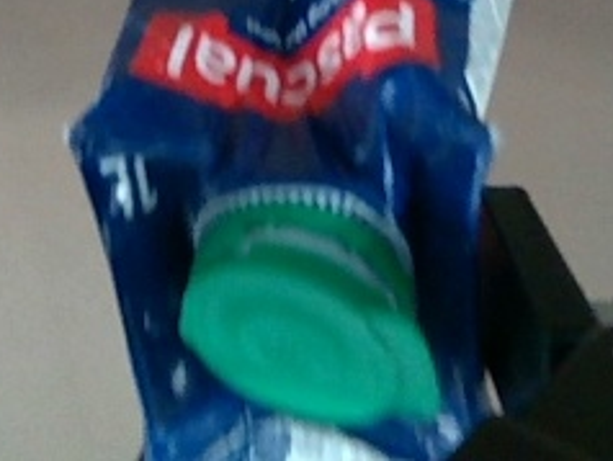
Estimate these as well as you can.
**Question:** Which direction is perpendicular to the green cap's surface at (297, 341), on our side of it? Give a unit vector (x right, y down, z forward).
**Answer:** x=-0.11, y=0.59, z=-0.80

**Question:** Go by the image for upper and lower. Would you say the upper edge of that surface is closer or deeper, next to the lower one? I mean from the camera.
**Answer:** Closer.

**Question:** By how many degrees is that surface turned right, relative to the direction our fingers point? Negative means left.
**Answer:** -10

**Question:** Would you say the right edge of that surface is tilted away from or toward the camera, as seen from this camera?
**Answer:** Toward the camera.

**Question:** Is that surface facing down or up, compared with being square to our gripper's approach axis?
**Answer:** Down.

